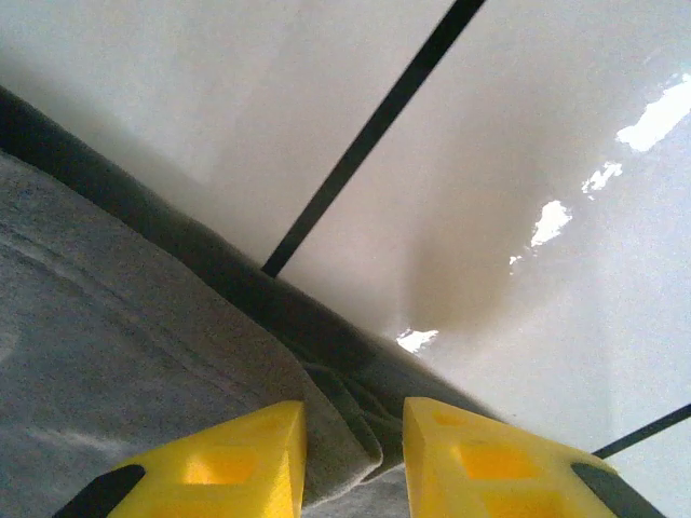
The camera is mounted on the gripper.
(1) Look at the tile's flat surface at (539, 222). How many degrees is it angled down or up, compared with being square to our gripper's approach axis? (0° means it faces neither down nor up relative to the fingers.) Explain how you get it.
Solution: Normal (right, down, forward): (-0.16, 0.50, -0.85)
Fingers: (0.00, -0.44, 0.90)
Result: 4° down
